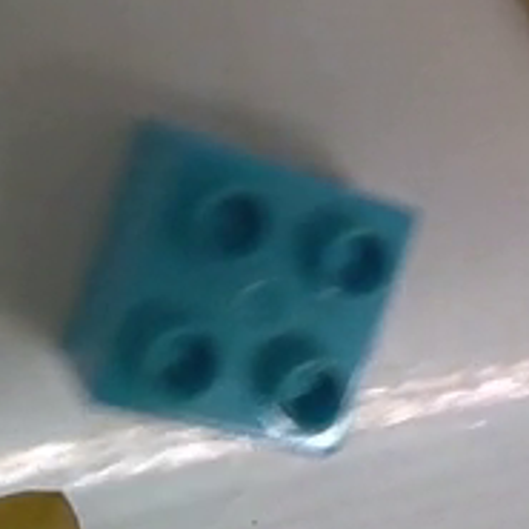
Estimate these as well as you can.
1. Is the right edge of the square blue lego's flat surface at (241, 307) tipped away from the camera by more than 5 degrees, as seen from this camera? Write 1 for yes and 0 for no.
1
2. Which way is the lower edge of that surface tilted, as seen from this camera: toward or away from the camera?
away
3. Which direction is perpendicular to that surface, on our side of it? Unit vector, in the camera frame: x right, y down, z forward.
[0.36, 0.19, -0.91]
